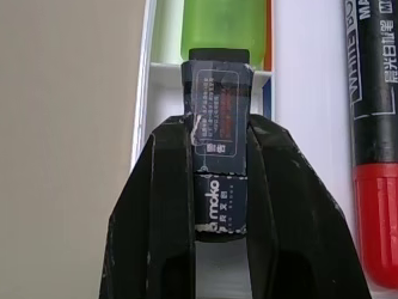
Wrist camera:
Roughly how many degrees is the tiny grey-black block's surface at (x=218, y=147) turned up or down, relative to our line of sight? up by 3°
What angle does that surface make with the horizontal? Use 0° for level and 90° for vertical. 9°
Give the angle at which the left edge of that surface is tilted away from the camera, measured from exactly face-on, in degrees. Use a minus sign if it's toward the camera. -8
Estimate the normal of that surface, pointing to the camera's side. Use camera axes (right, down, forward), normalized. [0.10, -0.04, -0.99]
